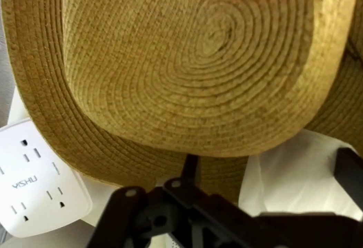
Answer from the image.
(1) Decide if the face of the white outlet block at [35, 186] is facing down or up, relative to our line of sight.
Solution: Down
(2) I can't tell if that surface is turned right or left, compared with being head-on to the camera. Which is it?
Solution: Left
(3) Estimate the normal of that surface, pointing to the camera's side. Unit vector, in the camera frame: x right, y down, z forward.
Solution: [-0.27, 0.25, -0.93]
